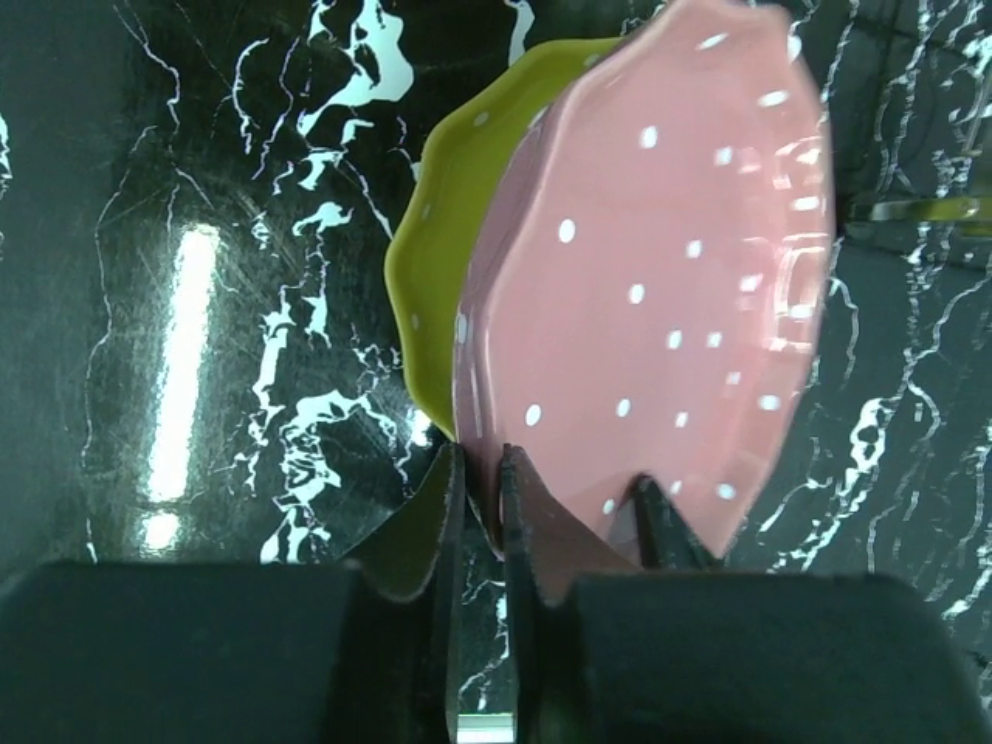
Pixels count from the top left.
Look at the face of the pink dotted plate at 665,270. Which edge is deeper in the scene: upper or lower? Lower
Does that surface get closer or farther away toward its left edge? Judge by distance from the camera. Closer
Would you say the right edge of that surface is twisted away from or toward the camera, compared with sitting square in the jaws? Away
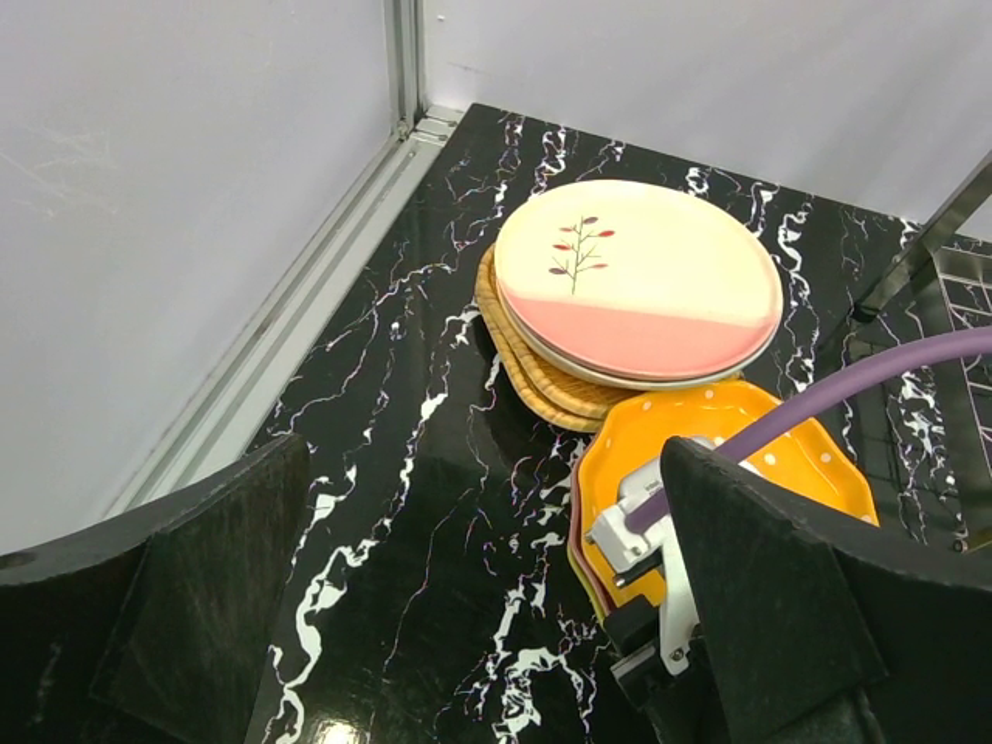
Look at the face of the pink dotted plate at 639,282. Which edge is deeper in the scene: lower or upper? Upper
